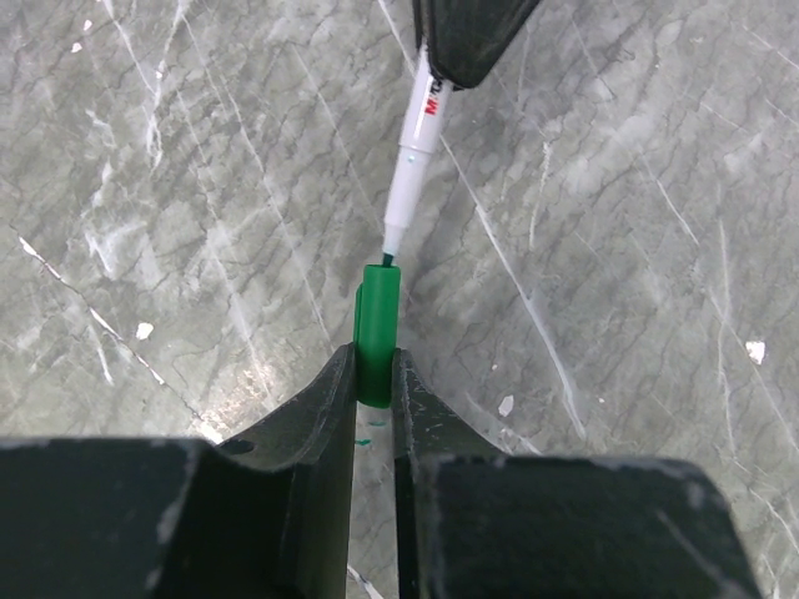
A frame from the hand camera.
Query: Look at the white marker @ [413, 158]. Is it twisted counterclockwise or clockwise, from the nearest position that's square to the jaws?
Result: Clockwise.
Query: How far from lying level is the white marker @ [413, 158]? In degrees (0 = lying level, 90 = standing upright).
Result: 30 deg.
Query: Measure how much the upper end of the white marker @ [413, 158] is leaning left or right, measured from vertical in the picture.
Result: 15 deg right.
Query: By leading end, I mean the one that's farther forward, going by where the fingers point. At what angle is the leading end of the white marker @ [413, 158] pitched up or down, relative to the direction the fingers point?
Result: 63 deg up.
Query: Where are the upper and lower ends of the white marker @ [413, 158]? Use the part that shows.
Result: [443, 49] and [387, 255]
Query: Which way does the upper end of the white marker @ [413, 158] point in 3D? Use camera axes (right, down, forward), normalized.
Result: [0.26, -0.89, -0.38]
